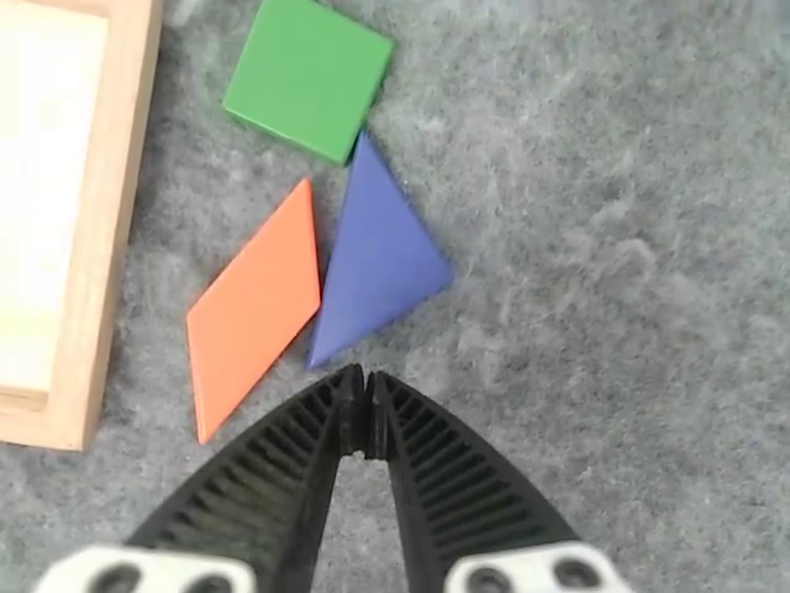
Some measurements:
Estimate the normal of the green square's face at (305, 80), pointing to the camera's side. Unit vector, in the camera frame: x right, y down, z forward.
x=0.09, y=0.10, z=-0.99
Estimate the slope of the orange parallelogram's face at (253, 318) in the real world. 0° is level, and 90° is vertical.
5 degrees
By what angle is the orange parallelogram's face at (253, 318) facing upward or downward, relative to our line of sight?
down by 4 degrees
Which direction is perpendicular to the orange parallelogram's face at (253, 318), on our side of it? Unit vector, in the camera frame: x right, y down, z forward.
x=0.04, y=0.03, z=-1.00
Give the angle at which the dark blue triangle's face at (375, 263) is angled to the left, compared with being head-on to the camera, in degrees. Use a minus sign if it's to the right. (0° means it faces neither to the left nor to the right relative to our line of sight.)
-2
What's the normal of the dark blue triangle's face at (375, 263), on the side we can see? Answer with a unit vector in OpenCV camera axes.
x=0.06, y=0.03, z=-1.00
